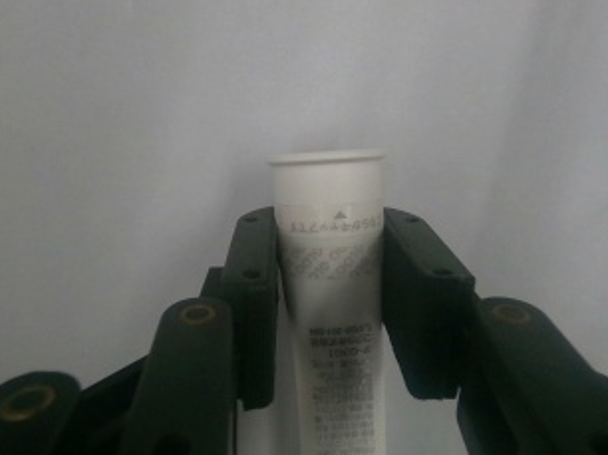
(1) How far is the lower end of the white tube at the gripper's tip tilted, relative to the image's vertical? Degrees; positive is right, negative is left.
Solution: 4
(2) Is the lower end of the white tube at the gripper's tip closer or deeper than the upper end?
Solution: deeper
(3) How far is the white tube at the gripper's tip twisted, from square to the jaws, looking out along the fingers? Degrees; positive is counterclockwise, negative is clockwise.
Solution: 6
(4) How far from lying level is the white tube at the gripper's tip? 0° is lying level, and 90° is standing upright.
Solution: 3°
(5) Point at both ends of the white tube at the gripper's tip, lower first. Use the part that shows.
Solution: (346,454) and (323,151)
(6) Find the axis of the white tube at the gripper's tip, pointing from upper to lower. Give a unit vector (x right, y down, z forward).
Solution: x=0.08, y=0.99, z=0.13
